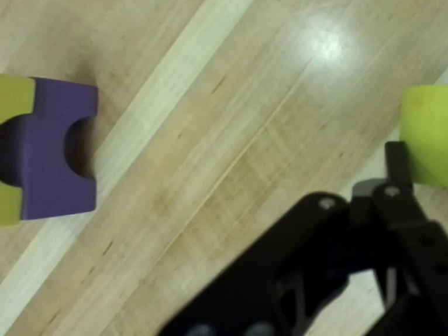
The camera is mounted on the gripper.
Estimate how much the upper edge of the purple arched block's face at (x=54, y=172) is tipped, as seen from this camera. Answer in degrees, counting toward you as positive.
0
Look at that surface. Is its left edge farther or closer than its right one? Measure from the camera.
Closer.
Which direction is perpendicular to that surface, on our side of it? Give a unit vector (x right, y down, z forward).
(0.78, -0.01, -0.62)
